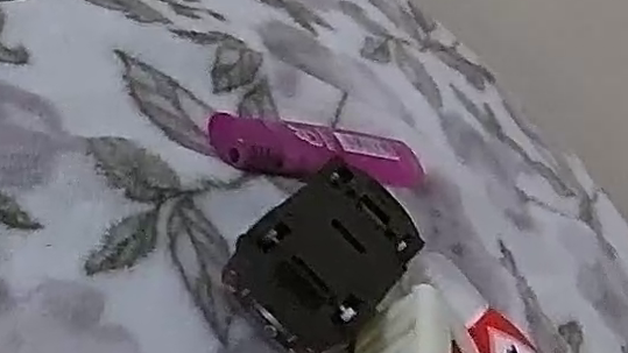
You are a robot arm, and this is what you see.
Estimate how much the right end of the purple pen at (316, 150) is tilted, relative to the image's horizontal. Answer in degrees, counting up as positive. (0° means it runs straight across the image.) -6
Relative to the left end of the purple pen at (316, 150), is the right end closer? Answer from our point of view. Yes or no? no
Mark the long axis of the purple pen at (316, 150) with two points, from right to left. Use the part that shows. (425, 165) and (206, 142)
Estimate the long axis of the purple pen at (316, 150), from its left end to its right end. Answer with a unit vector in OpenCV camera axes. [0.76, 0.01, 0.65]
